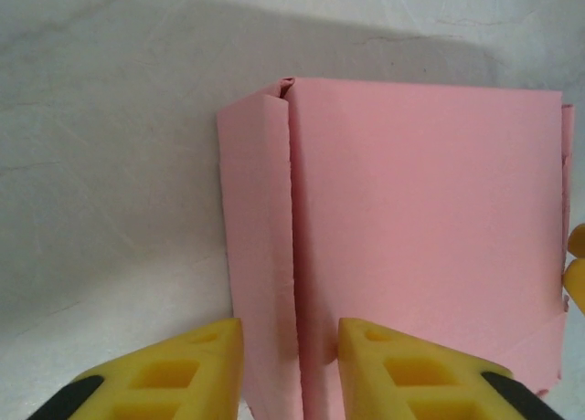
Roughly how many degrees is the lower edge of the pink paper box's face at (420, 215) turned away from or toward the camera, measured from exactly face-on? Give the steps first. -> Normal (right, down, forward): x=0.52, y=0.08, z=-0.85
Result: Away by 8°
